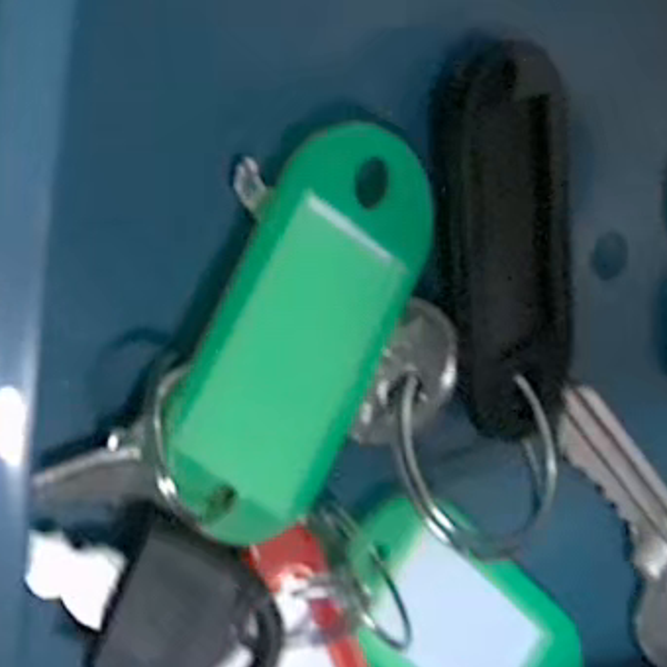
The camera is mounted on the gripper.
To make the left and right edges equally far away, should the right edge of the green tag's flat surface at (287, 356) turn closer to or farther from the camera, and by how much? Turn it 30° closer to the camera.
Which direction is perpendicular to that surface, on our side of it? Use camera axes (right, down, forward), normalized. (0.53, 0.07, -0.85)
